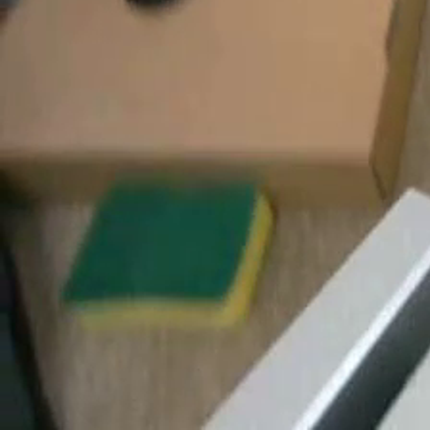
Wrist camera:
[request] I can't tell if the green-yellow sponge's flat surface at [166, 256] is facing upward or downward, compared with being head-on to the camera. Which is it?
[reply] Up.
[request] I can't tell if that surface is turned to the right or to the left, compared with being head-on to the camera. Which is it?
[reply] Left.
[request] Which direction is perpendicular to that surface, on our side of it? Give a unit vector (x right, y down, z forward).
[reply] x=-0.39, y=-0.41, z=-0.82
